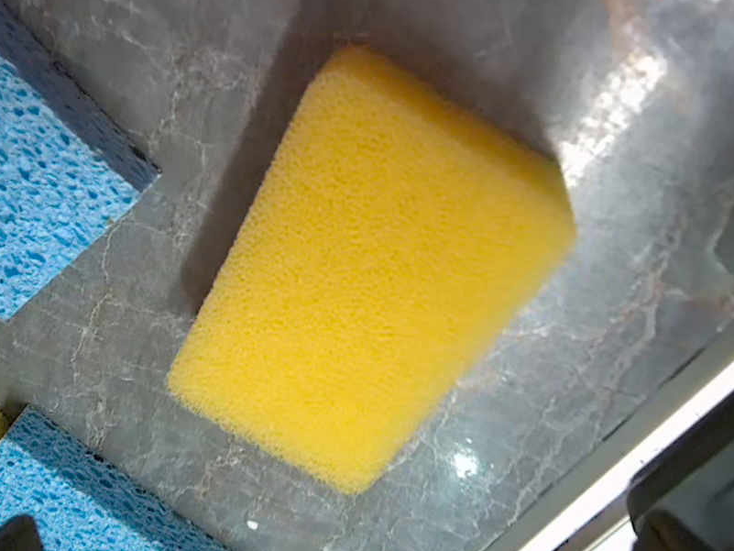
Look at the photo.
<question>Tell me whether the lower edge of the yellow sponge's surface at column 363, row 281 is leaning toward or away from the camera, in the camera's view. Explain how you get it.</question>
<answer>Normal (right, down, forward): x=-0.15, y=0.55, z=-0.82
Result: away from the camera</answer>
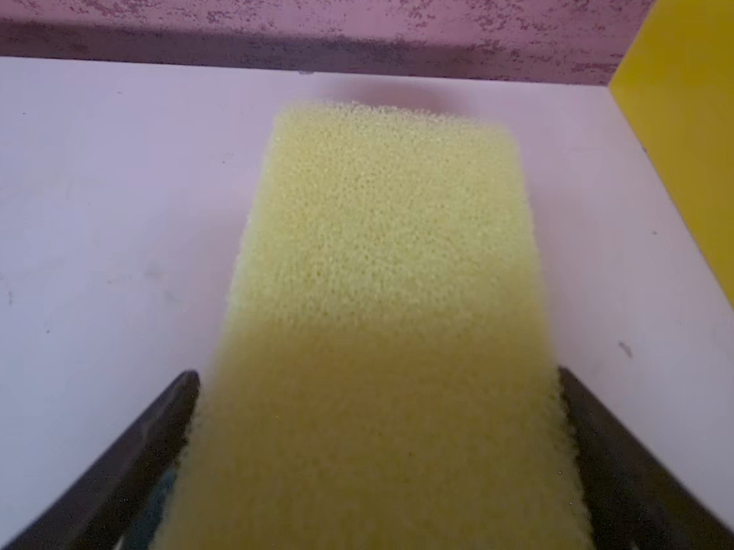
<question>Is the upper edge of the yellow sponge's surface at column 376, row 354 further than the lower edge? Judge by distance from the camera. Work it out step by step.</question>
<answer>Normal (right, down, forward): x=0.07, y=-0.47, z=-0.88
Result: yes</answer>
